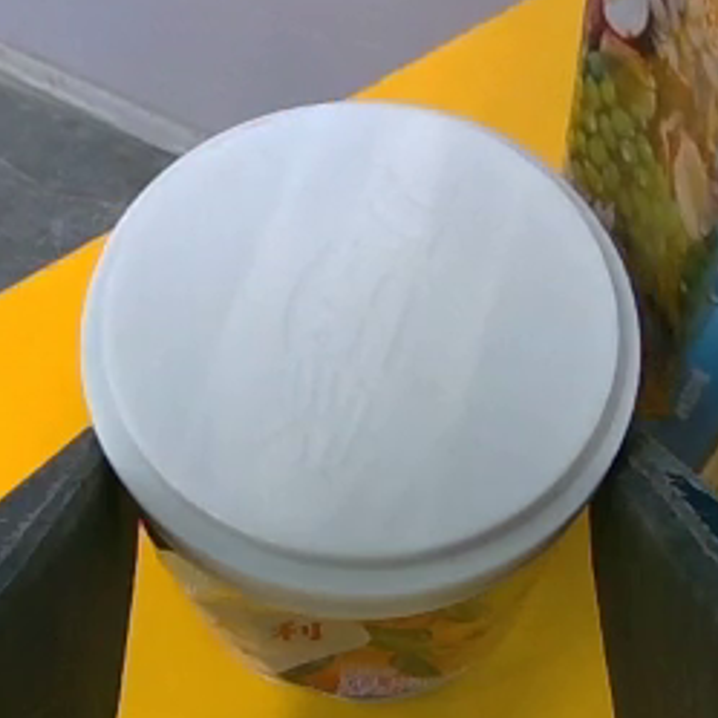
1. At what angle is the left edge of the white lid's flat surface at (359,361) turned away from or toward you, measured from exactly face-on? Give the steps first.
Normal (right, down, forward): [-0.02, -0.29, -0.96]
Result: 1 degree away
